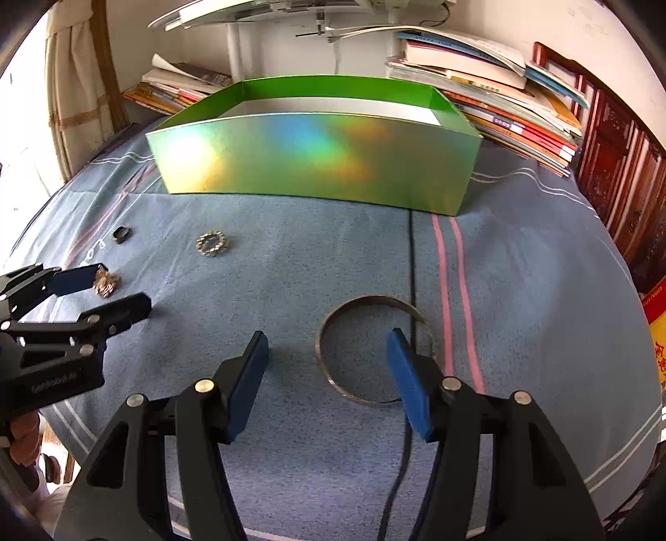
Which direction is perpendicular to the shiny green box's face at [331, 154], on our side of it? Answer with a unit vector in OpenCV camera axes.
x=-0.16, y=0.78, z=-0.61

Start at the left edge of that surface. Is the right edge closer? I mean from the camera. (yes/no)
yes

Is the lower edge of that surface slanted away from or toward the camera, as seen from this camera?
away

